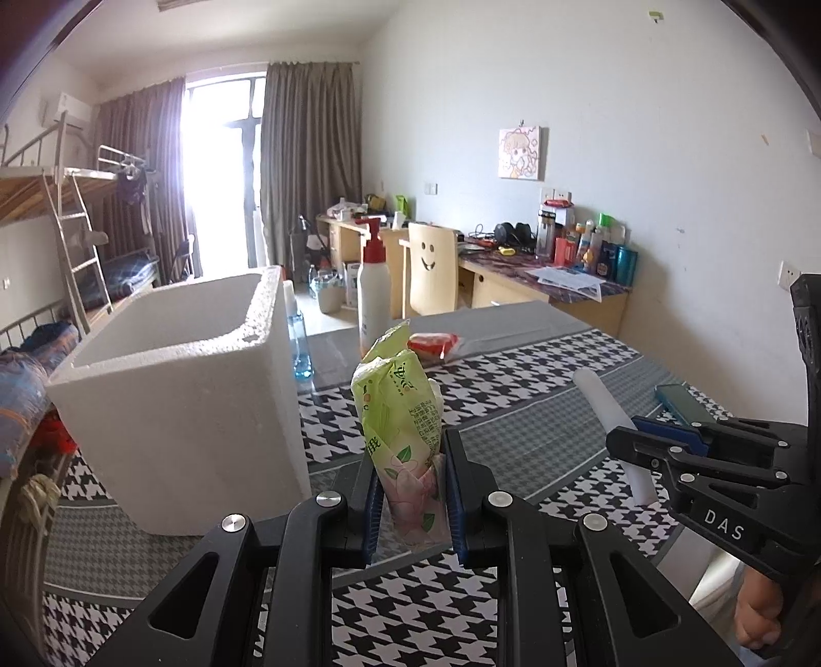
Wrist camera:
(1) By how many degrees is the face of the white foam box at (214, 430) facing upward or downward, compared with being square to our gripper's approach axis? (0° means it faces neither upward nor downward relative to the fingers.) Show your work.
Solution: Normal (right, down, forward): [0.34, 0.42, -0.84]
Fingers: [0.00, -0.19, 0.98]
Result: downward by 15 degrees
